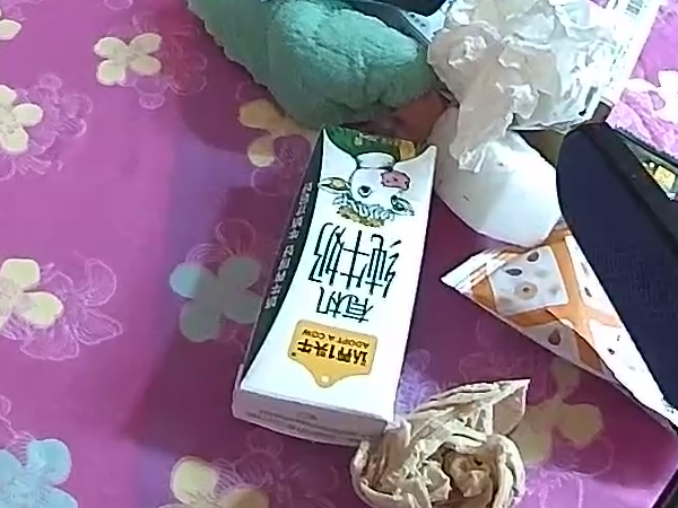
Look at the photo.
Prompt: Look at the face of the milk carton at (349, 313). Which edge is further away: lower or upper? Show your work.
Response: Normal (right, down, forward): x=0.15, y=-0.51, z=-0.85
Result: The upper edge

